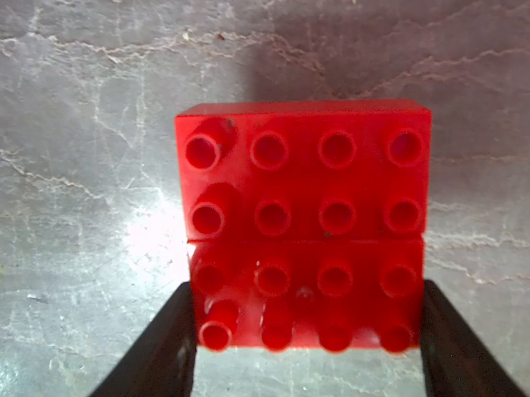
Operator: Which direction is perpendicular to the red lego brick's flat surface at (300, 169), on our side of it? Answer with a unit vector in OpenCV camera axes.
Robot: x=-0.18, y=0.38, z=-0.91
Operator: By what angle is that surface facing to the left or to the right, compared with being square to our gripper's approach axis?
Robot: 3 deg to the left
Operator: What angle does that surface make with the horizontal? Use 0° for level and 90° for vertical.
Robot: 3 deg
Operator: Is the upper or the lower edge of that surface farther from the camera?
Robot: The lower edge
